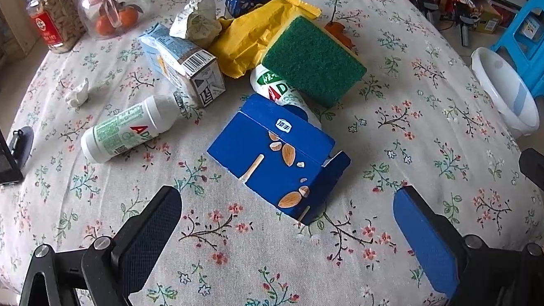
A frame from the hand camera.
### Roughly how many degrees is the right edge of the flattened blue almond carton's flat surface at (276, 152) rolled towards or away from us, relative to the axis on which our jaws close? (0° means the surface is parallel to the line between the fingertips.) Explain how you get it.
Normal (right, down, forward): [-0.18, -0.25, -0.95]
Line between the fingertips: [1.00, 0.01, -0.06]
Result: Towards by 8 deg.

